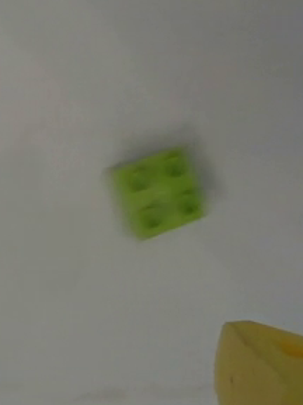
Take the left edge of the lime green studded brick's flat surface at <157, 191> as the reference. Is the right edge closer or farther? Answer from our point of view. Farther.
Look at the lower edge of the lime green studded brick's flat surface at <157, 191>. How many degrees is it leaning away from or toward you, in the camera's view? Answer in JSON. {"direction": "none", "degrees": 0}
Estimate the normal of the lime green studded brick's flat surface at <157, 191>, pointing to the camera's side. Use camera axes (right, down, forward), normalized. [0.18, 0.01, -0.98]
